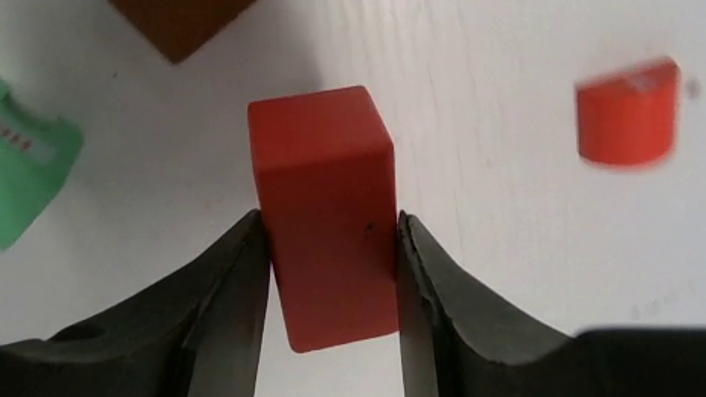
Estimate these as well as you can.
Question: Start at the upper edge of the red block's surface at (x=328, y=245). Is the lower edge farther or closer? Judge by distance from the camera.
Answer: Farther

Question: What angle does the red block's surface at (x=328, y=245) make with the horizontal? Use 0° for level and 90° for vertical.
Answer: 4 degrees

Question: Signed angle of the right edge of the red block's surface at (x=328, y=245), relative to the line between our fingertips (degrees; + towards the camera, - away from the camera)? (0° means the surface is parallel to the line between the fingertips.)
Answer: -11

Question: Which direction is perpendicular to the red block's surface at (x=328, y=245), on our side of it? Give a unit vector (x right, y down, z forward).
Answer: x=0.17, y=0.59, z=-0.79

